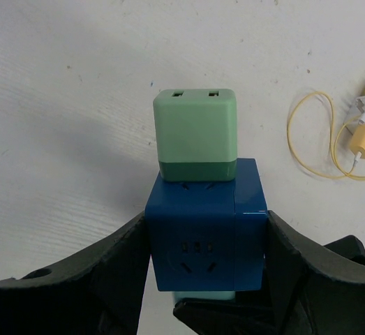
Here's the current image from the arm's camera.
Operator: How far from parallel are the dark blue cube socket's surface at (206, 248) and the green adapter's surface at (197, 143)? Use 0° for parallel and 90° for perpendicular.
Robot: 1 degree
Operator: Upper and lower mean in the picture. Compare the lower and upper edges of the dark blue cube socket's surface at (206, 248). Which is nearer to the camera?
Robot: the upper edge
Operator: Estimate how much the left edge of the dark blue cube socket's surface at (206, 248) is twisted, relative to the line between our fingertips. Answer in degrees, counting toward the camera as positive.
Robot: 2
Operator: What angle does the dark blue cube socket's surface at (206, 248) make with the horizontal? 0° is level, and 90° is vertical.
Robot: 33 degrees
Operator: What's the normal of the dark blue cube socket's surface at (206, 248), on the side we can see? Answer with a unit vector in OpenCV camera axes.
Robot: (-0.09, 0.38, -0.92)
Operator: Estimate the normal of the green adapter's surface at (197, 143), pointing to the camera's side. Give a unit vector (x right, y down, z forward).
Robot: (-0.08, 0.37, -0.92)
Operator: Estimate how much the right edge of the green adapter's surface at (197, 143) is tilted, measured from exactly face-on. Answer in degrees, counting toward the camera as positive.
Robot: 2
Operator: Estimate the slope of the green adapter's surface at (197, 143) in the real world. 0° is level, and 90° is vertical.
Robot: 32 degrees
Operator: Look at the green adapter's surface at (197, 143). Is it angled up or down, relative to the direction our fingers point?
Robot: up
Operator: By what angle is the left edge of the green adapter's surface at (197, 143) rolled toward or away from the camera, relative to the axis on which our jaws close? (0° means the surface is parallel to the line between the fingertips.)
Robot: toward the camera by 3 degrees
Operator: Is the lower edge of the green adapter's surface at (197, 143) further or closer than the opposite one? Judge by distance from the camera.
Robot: further
